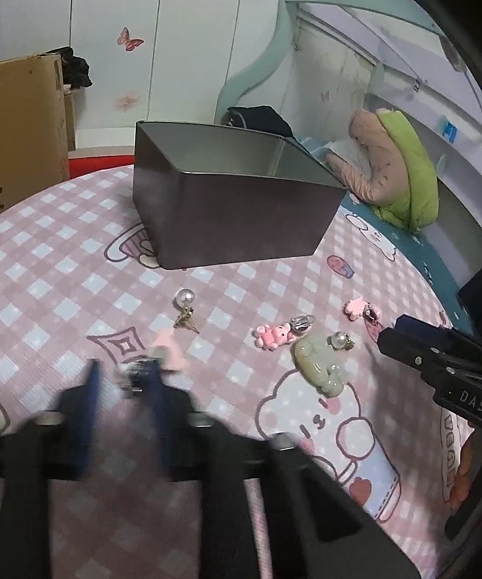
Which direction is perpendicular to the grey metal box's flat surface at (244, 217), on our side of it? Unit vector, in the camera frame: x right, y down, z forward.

[0.42, 0.76, -0.49]

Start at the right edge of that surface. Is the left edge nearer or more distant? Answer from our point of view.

Nearer.

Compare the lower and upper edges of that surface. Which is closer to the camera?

The upper edge.

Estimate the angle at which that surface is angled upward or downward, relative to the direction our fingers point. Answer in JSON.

{"direction": "down", "degrees": 37}

